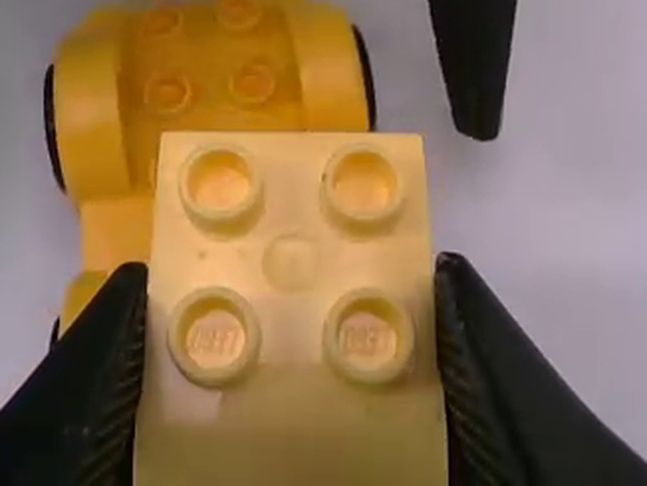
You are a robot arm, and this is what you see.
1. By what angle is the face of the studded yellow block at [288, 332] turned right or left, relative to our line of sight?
Right by 3 deg.
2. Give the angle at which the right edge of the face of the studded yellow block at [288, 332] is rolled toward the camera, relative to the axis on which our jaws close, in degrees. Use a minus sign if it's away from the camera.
-4
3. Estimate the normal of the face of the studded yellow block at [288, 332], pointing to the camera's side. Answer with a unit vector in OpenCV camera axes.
x=0.10, y=-0.17, z=-0.98
